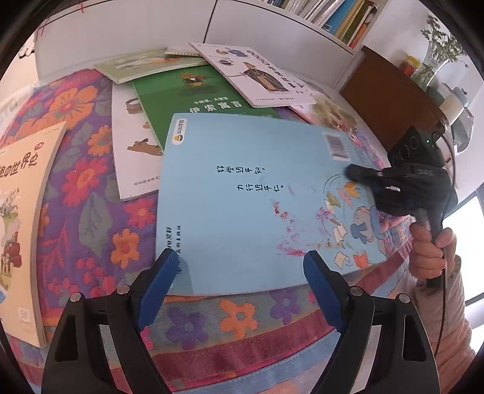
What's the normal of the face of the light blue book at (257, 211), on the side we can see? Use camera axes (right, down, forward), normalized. (0.24, -0.42, -0.88)
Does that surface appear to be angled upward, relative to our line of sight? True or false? true
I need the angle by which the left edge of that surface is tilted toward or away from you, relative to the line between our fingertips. 12° toward me
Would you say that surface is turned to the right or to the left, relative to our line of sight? to the right
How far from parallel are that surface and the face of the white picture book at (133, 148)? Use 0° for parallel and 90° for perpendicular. 6°
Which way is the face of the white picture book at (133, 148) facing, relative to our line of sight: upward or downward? upward
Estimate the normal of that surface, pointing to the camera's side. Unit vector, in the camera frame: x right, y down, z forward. (0.30, -0.47, -0.83)
